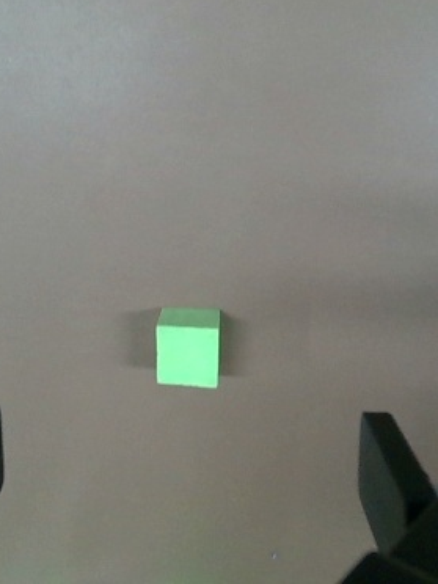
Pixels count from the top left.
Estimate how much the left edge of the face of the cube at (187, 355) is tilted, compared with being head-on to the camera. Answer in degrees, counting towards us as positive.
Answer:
-4
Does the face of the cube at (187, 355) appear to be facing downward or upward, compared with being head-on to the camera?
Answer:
Down
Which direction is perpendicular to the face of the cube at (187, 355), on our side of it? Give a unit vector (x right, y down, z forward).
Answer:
[-0.02, 0.29, -0.96]
